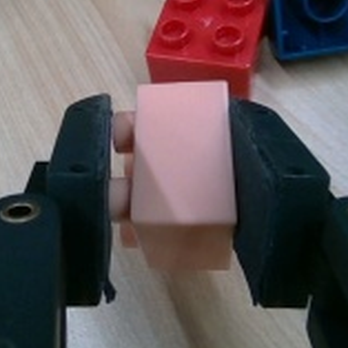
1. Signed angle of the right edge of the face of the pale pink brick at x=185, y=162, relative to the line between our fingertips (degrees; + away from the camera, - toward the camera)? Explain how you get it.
Normal (right, down, forward): (-0.03, -0.38, -0.92)
Line between the fingertips: (0.99, 0.00, 0.10)
Result: -7
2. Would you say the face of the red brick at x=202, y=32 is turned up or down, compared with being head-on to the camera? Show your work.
Normal (right, down, forward): (-0.09, -0.43, -0.90)
Result: Up.
